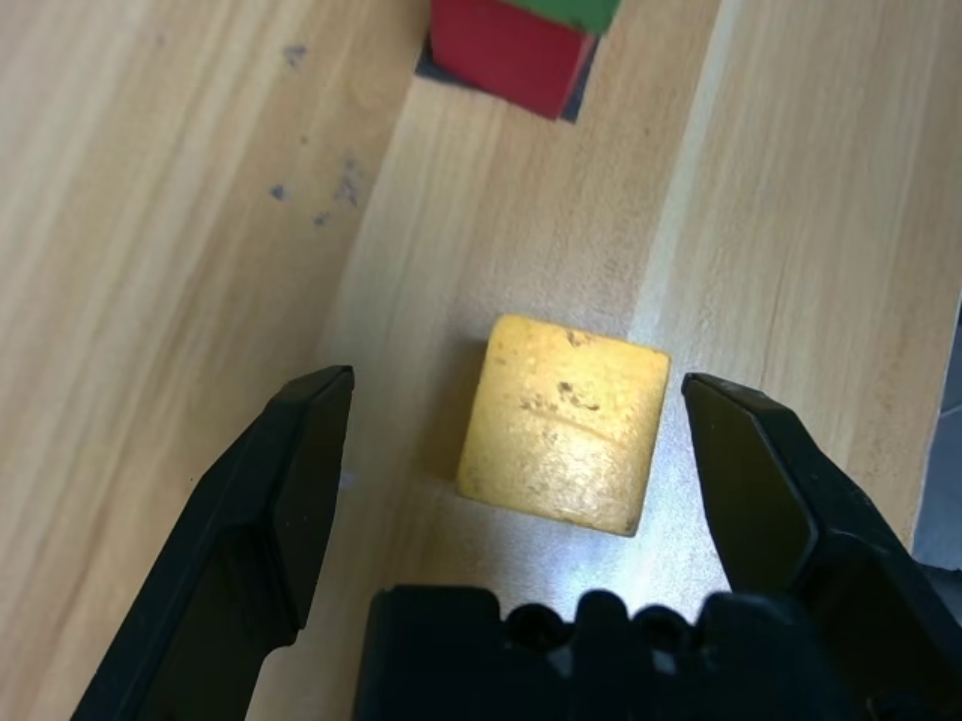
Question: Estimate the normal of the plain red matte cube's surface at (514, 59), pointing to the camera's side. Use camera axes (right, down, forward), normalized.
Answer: x=-0.39, y=0.91, z=-0.12

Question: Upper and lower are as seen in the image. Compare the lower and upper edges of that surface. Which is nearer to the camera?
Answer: the upper edge

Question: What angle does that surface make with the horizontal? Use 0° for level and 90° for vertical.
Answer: 88 degrees

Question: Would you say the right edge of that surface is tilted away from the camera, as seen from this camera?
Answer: no

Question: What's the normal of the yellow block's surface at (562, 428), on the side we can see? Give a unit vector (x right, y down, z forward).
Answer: x=0.02, y=-0.17, z=-0.98

